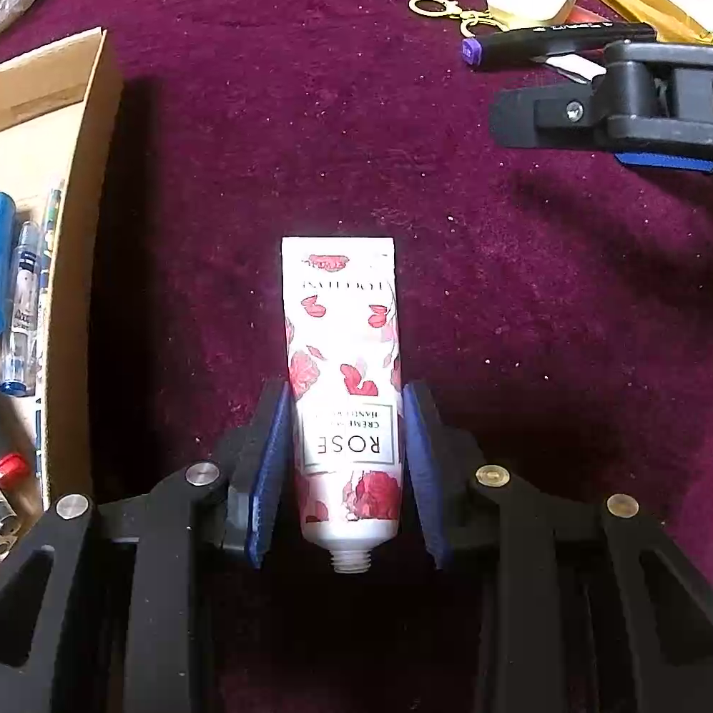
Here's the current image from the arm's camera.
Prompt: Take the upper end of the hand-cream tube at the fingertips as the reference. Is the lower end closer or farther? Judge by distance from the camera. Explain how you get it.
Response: Ends: lower (353, 572); upper (342, 233)
Axis, upper to lower (right, down, forward): [0.04, 0.96, -0.28]
Result: Closer

